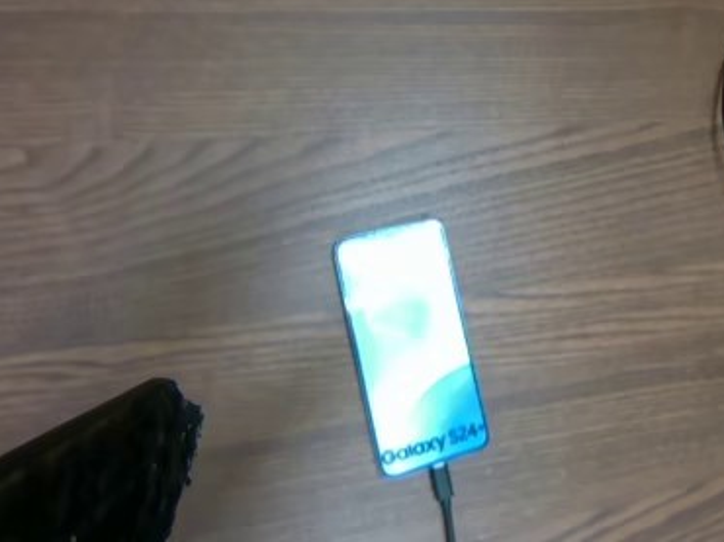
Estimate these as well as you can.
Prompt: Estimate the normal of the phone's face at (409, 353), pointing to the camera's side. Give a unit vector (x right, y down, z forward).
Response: (0.07, -0.04, -1.00)

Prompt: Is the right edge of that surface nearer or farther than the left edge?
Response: farther

